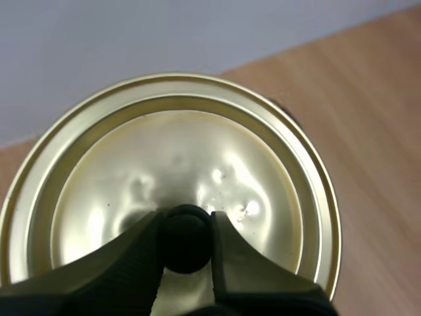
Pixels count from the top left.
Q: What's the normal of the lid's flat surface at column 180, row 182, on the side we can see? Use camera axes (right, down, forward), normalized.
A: [0.08, -0.17, -0.98]
